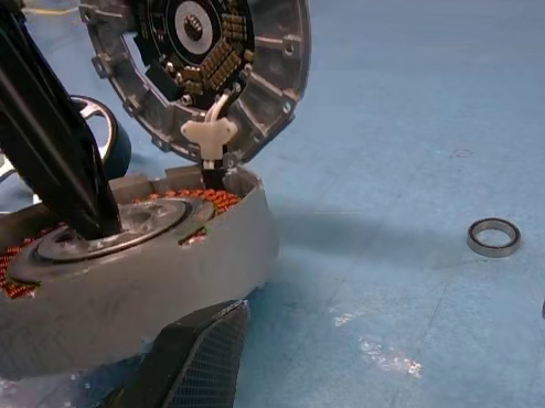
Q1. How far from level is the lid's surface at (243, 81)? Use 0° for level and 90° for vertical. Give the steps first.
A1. Normal (right, down, forward): x=-0.41, y=0.32, z=-0.86
Up: x=-0.20, y=-0.79, z=-0.58
Result: 71 degrees

